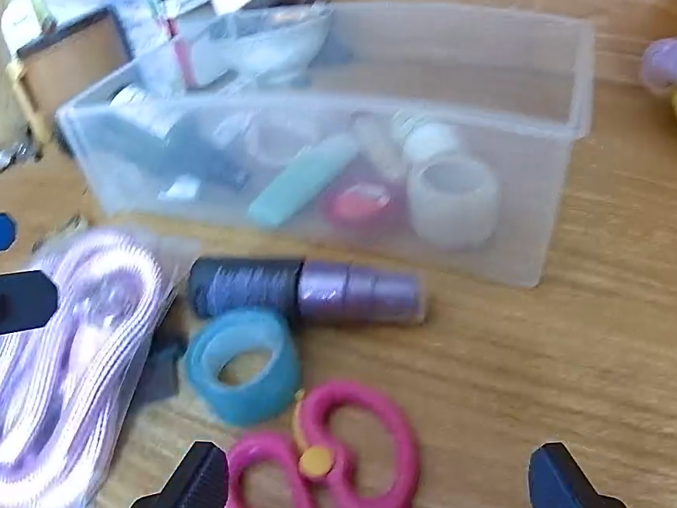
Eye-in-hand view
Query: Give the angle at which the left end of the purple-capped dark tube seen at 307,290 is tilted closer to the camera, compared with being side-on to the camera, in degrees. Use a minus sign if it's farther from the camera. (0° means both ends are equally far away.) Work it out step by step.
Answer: Ends: left 188,281; right 427,301
Axis, right to left (right, down, forward): (-0.99, -0.09, 0.07)
Result: -8
